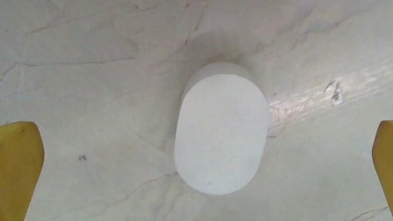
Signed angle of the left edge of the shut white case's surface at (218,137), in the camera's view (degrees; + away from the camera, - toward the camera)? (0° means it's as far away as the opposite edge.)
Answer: -4
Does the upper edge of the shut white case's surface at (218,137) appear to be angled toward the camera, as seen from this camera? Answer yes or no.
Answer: yes
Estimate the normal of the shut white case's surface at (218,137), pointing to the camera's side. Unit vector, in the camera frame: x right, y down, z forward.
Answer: x=0.00, y=0.41, z=-0.91
